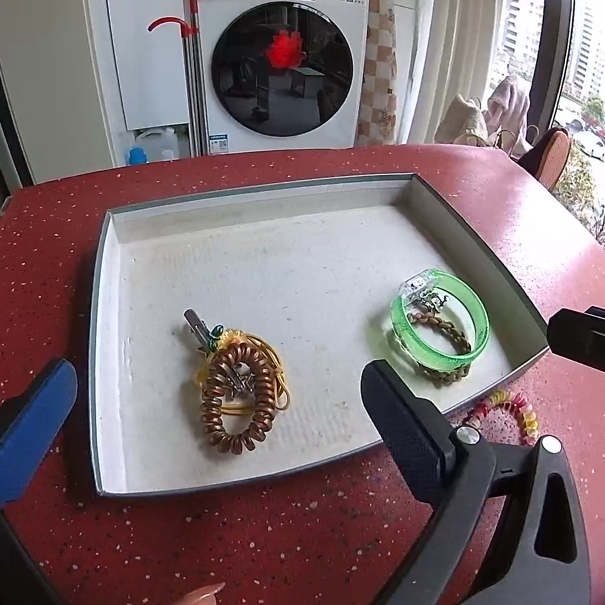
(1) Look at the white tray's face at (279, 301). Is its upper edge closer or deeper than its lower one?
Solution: Deeper
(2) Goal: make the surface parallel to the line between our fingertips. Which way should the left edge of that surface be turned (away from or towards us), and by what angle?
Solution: Turn it towards us by 4 degrees
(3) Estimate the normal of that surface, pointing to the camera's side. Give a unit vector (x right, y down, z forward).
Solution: (0.12, -0.63, -0.77)
